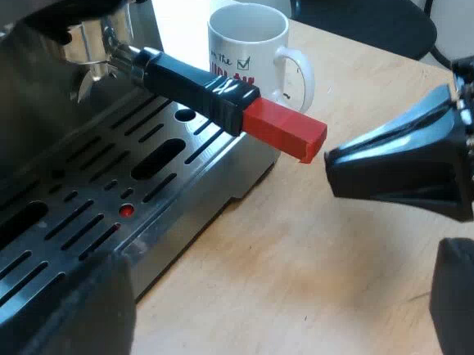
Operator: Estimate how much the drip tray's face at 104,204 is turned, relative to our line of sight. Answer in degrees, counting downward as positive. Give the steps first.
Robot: Normal (right, down, forward): (0.01, -0.70, -0.71)
Result: -43
